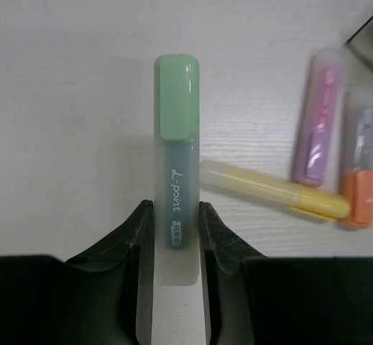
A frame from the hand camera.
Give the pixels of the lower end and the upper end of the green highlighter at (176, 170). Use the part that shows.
(174, 285) and (178, 54)
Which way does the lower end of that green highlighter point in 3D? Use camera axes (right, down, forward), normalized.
x=-0.02, y=1.00, z=0.06
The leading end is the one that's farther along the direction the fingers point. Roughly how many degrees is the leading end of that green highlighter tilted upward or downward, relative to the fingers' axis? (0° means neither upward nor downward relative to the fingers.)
Up by 43 degrees.
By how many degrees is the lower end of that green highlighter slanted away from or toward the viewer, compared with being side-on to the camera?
Away by 4 degrees.
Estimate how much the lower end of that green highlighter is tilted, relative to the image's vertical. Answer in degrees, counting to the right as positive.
-1
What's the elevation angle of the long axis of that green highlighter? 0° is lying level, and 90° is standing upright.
11 degrees.
